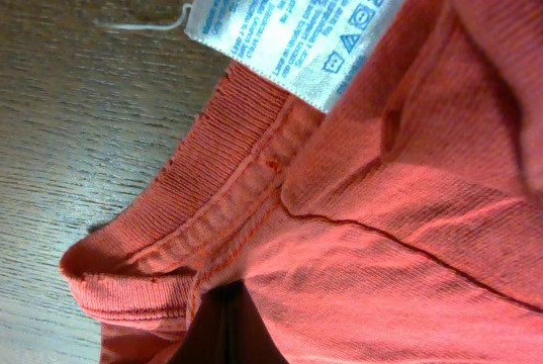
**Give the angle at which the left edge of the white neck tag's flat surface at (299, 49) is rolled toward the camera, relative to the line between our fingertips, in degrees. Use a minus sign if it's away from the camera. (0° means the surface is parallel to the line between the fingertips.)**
-20

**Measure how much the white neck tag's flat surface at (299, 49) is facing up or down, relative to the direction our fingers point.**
Down by 2°

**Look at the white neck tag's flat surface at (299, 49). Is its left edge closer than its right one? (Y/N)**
N

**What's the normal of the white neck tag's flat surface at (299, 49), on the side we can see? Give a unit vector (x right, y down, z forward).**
[-0.24, 0.44, -0.86]

